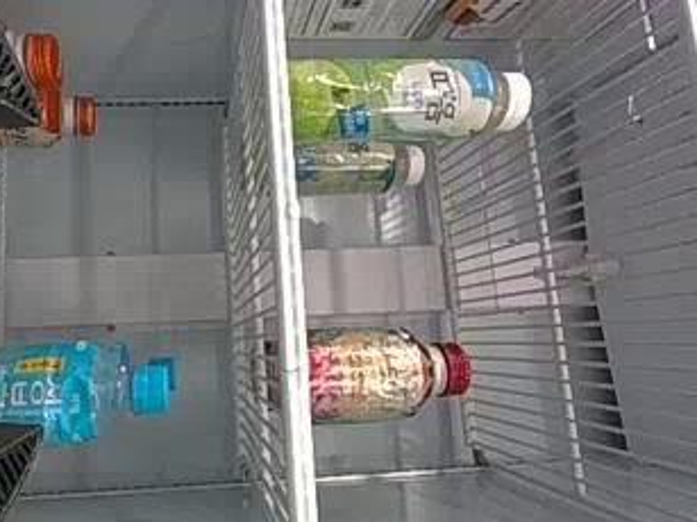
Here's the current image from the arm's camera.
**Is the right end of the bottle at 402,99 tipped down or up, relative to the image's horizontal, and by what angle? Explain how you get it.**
Ends: right 533,91; left 288,107
Result: Up by 4 degrees

